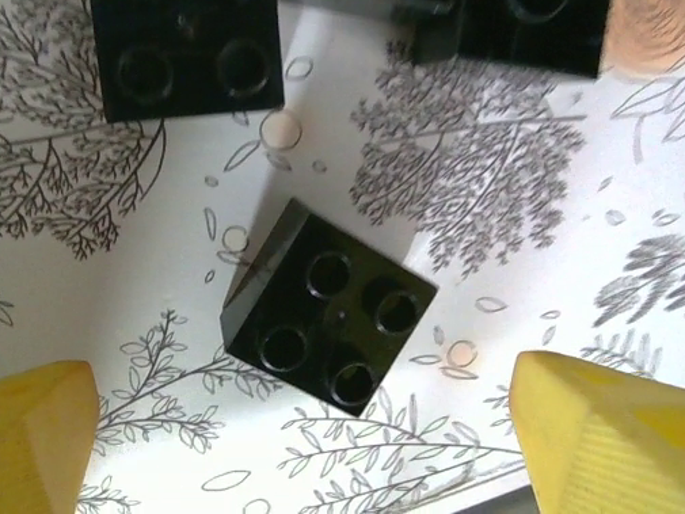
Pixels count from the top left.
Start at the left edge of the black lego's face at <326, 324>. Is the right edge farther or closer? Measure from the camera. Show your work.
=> Normal (right, down, forward): (0.26, 0.26, -0.93)
Result: farther
